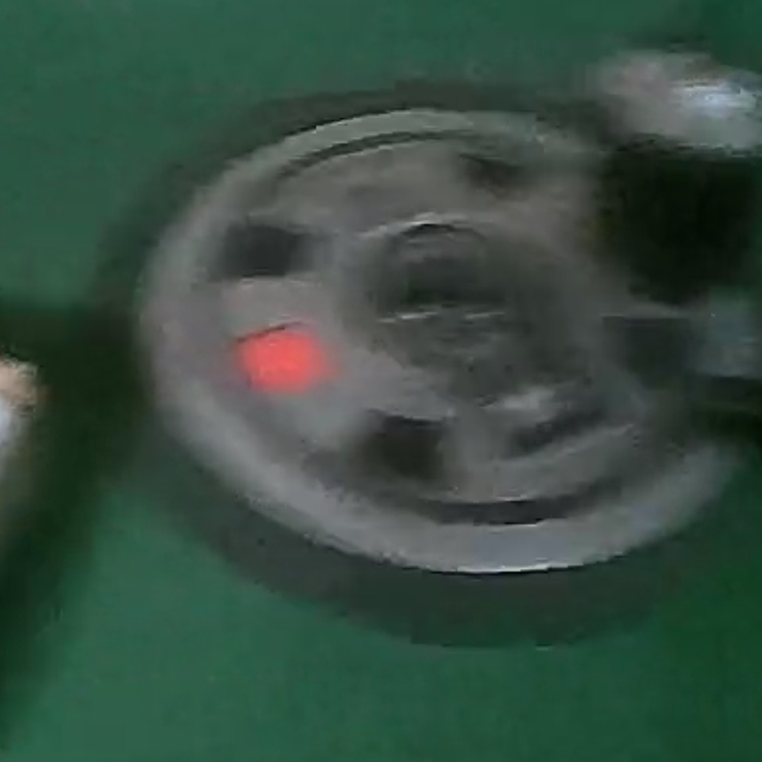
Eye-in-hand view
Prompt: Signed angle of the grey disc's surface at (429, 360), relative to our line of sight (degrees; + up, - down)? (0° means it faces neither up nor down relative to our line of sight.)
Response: 45

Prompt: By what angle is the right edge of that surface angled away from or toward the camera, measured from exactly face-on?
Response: 5 deg away.

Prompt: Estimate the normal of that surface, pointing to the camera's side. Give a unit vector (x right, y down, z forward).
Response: x=0.04, y=-0.69, z=-0.72

